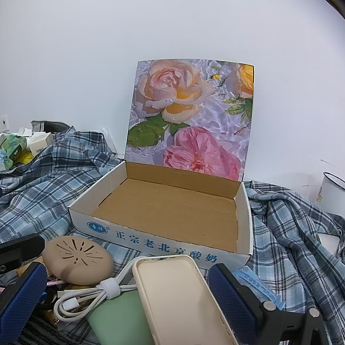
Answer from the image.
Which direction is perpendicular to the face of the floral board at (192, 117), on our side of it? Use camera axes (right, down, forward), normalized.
[-0.33, 0.04, -0.94]
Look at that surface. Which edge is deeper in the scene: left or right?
The left edge.
